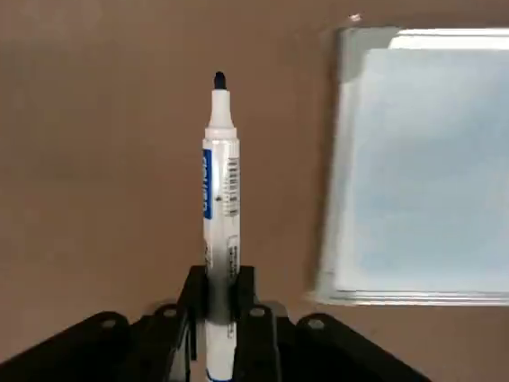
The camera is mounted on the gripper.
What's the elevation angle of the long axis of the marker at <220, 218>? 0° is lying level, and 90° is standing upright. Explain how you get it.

Ends: upper <220, 72>; lower <221, 381>
Axis, lower to upper (right, down, forward): (0.01, -0.99, -0.15)
Up: (-0.02, 0.41, -0.91)
Result: 16 degrees.

